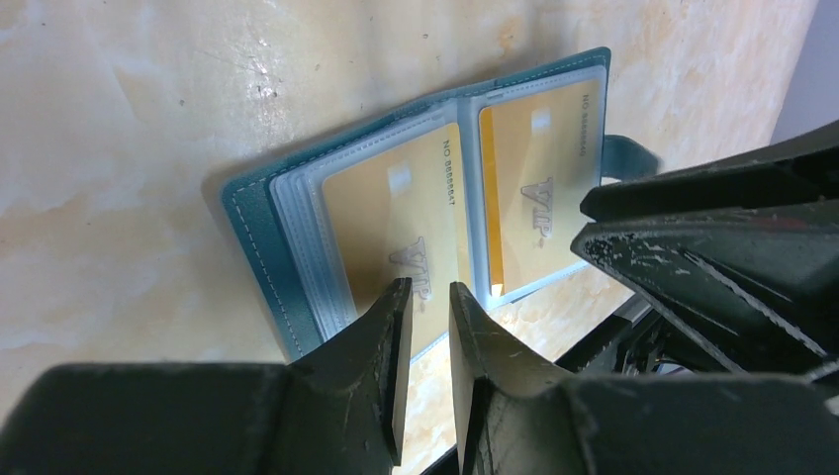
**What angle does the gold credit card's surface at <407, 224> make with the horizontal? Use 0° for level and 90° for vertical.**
2 deg

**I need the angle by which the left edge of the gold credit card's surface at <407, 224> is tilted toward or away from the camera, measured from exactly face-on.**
Toward by 39 deg

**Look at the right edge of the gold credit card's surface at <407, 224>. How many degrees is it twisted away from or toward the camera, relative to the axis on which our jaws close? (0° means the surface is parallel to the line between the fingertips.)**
Away by 39 deg

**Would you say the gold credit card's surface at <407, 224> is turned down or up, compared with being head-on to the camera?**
Down

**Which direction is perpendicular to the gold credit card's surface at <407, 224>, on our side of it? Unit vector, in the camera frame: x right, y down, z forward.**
x=0.62, y=0.32, z=-0.72

